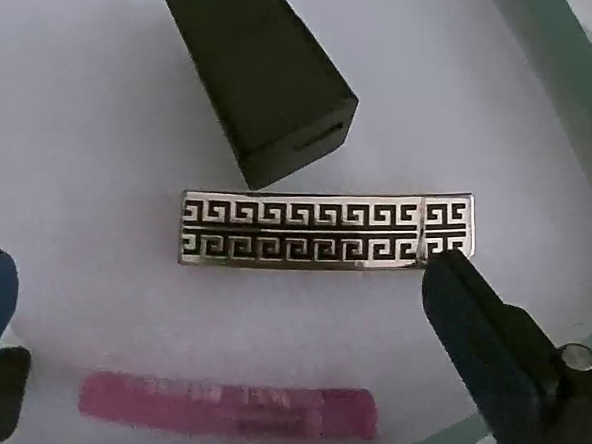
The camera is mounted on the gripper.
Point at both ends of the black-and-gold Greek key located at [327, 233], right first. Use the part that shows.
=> [475, 230] and [178, 229]
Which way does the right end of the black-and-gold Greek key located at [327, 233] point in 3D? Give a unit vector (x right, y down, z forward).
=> [1.00, 0.02, 0.02]
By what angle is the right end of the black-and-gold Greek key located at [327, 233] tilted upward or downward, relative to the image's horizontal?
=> 0 degrees
